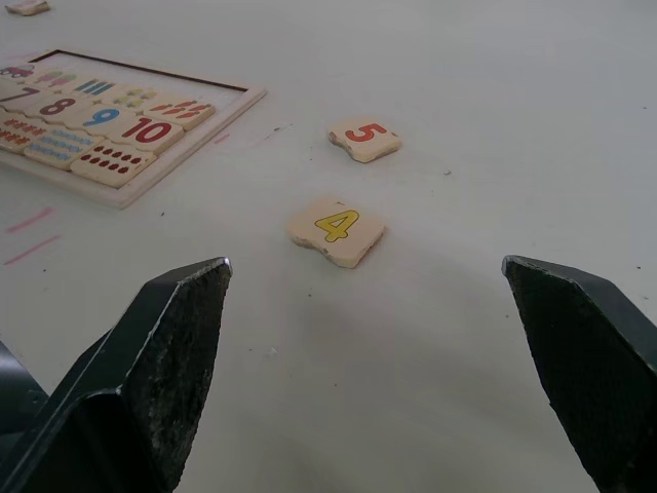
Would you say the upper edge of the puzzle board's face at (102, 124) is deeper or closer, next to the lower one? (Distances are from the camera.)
Deeper
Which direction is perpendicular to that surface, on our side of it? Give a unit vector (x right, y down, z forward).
[-0.01, -0.69, -0.72]
